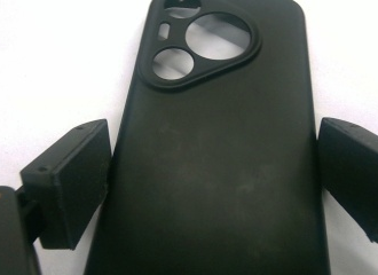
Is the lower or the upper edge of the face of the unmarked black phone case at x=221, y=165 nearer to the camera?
Lower.

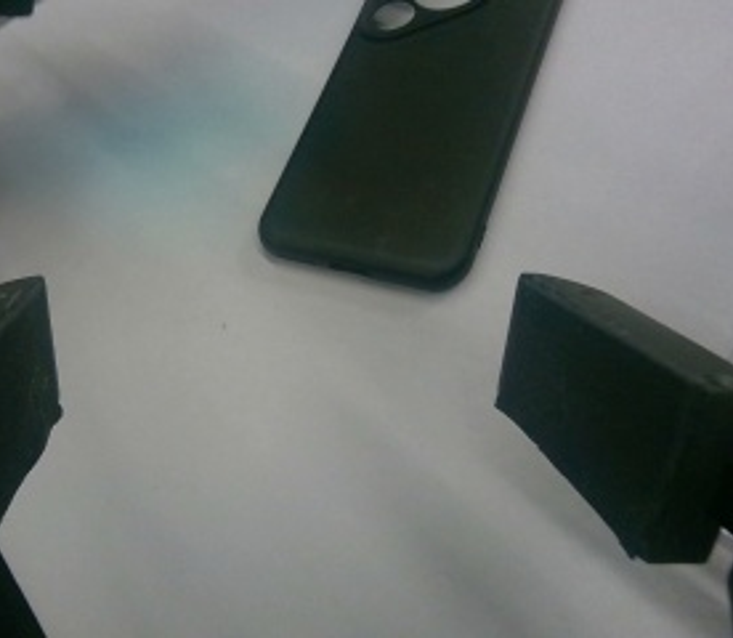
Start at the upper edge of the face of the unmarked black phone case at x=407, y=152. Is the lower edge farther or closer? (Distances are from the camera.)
Closer.

